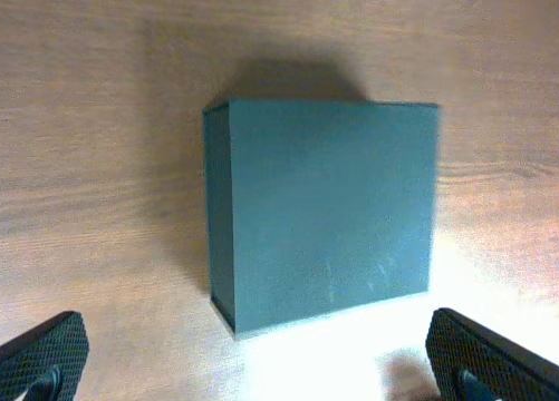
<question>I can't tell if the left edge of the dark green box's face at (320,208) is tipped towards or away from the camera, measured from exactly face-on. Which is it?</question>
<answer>towards the camera</answer>
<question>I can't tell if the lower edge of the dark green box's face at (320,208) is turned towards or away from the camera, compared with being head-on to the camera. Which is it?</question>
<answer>away from the camera</answer>
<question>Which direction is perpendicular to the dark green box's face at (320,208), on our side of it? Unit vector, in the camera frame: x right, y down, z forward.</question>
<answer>[0.43, 0.12, -0.90]</answer>
